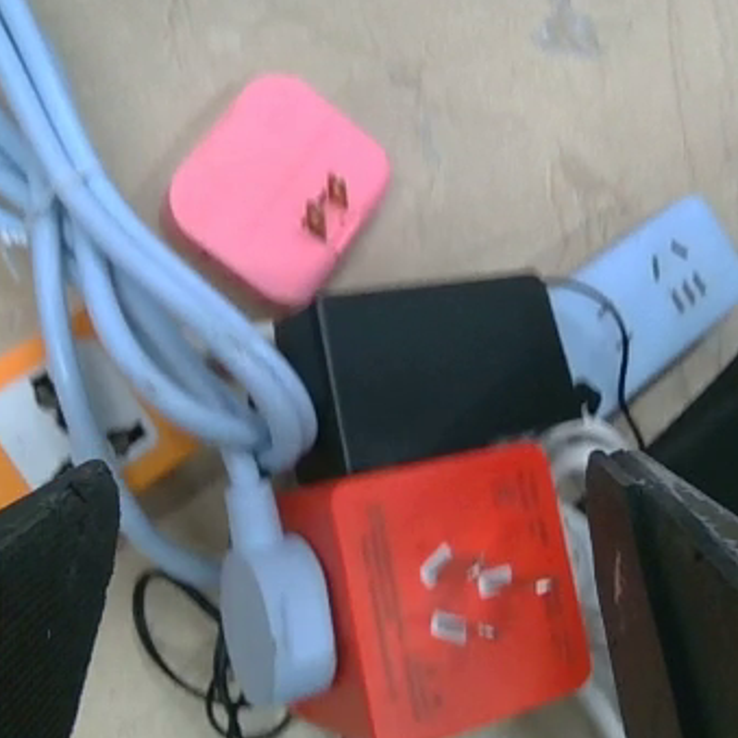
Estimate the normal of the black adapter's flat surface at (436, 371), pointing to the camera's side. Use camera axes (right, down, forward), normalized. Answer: x=0.36, y=-0.23, z=-0.90
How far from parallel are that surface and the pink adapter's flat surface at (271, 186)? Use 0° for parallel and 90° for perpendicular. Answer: 7°
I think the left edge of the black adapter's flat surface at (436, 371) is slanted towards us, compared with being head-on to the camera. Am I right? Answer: Yes
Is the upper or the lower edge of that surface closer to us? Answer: Lower
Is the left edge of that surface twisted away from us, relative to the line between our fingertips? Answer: No
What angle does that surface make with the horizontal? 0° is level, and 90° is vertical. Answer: 5°
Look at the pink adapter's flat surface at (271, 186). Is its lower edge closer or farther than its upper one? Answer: Closer
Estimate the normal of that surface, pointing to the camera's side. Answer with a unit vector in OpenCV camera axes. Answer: x=0.34, y=-0.11, z=-0.93
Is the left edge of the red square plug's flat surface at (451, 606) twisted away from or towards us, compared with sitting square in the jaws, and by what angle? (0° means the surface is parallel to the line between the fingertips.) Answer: 23° towards
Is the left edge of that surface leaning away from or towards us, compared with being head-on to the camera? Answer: Towards
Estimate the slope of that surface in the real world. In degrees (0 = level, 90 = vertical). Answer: 2°
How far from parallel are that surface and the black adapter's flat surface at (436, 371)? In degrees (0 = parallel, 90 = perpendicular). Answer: 4°
